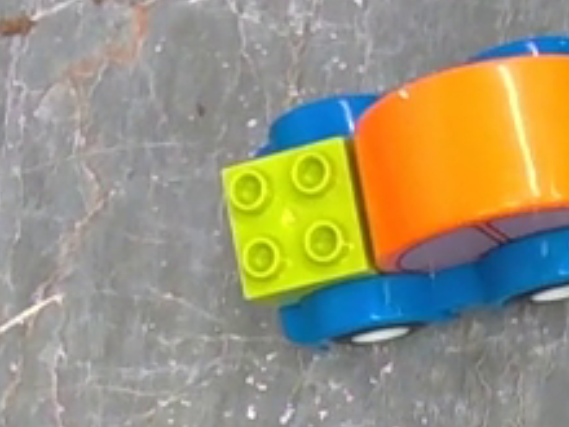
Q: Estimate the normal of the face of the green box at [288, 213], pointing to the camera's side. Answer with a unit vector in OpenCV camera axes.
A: (-0.41, -0.17, -0.89)
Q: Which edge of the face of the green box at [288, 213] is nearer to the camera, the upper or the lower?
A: lower
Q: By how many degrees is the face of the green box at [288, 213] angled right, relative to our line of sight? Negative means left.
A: -25
